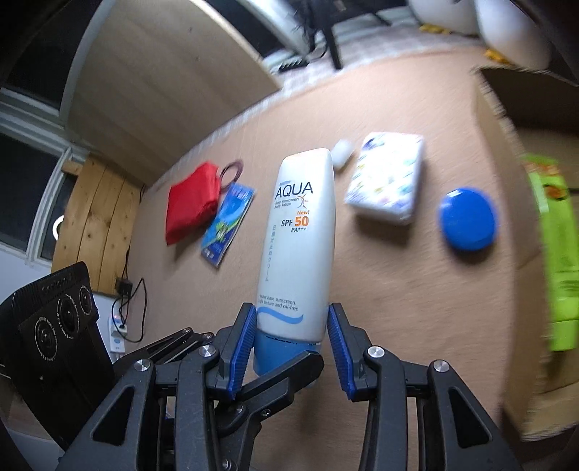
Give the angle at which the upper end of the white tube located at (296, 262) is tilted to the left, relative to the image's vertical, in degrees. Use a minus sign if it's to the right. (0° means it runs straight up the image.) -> -6
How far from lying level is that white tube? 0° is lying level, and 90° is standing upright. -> 2°.
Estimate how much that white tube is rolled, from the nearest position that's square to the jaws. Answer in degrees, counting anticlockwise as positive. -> -7
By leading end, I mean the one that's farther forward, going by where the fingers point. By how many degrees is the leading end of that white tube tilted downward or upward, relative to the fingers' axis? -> 66° upward.
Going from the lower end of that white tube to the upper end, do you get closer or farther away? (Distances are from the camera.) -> Farther away.
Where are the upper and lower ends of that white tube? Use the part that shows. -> (308, 146) and (282, 377)
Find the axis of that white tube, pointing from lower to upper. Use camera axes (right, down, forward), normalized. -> x=0.12, y=-0.97, z=0.23
